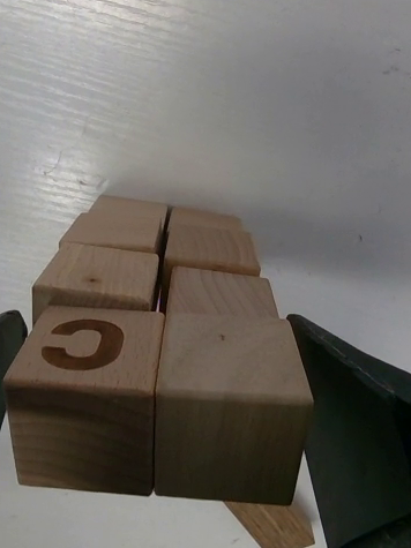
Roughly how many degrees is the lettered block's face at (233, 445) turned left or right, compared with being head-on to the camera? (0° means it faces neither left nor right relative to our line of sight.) Right by 6 degrees
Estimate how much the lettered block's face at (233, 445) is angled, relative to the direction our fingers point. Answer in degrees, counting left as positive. 2
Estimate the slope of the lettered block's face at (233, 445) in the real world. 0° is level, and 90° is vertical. 5 degrees
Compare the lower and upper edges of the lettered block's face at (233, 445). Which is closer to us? The upper edge
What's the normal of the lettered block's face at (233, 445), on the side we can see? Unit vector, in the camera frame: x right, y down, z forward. [0.04, 0.36, -0.93]
